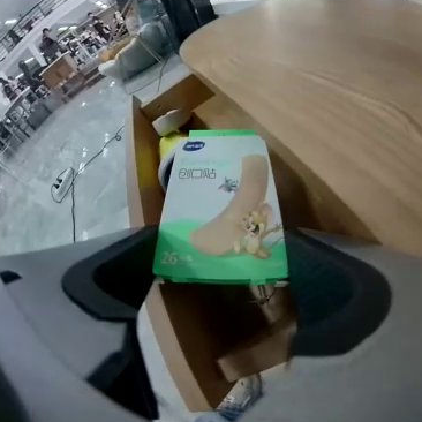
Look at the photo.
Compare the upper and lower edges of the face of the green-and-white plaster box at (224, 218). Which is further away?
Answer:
upper
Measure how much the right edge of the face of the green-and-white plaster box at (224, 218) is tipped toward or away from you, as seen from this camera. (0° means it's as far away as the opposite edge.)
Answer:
toward by 4°
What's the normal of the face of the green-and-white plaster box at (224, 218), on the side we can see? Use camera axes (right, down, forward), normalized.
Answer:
[-0.12, -0.37, -0.92]
